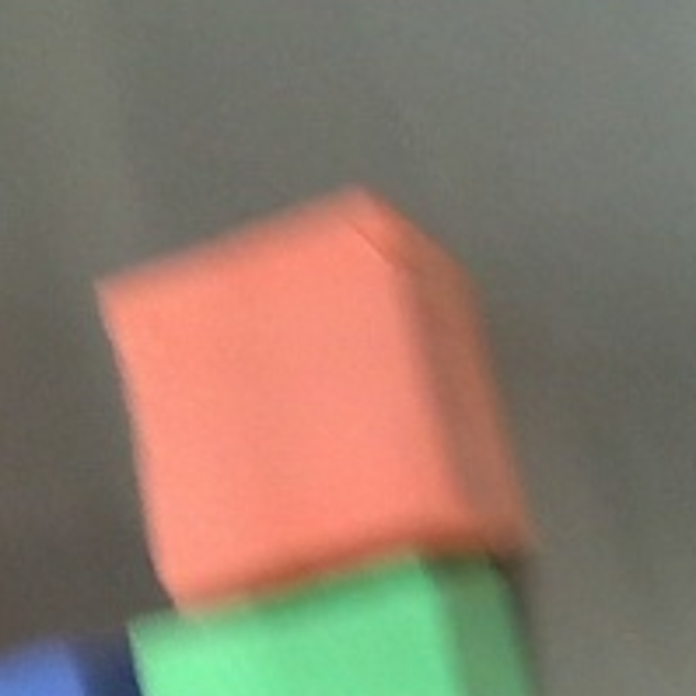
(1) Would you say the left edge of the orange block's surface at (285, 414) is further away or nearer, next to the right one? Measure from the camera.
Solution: Further away
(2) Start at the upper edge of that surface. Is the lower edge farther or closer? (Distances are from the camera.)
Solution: Closer
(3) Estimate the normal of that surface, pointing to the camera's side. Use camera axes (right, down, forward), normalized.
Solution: x=-0.34, y=-0.18, z=-0.92
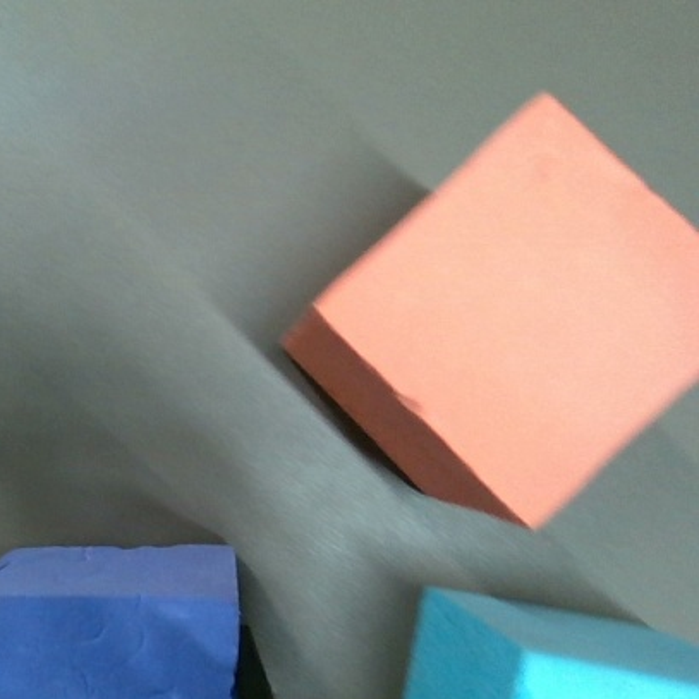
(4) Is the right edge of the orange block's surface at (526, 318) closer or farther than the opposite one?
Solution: Farther
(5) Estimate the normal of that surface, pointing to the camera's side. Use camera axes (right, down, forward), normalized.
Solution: x=0.19, y=-0.11, z=-0.98
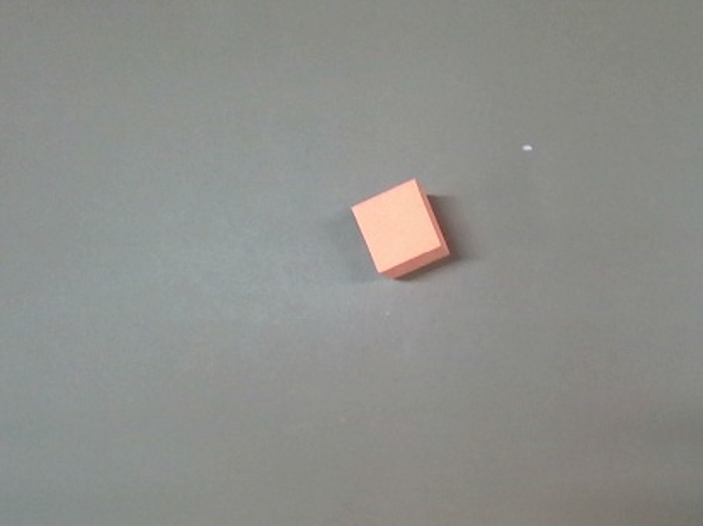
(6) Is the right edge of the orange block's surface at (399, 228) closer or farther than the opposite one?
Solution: Closer
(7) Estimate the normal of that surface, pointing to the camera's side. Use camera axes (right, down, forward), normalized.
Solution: x=-0.26, y=-0.08, z=-0.96
